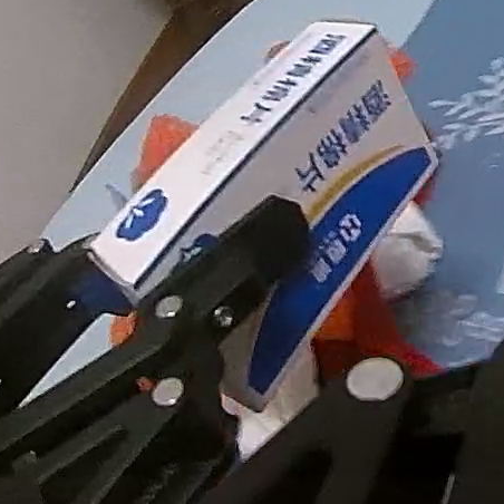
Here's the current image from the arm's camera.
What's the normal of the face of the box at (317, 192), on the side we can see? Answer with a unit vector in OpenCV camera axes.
(0.49, 0.23, -0.84)
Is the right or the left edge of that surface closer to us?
left
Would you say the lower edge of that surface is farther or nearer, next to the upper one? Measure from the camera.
farther
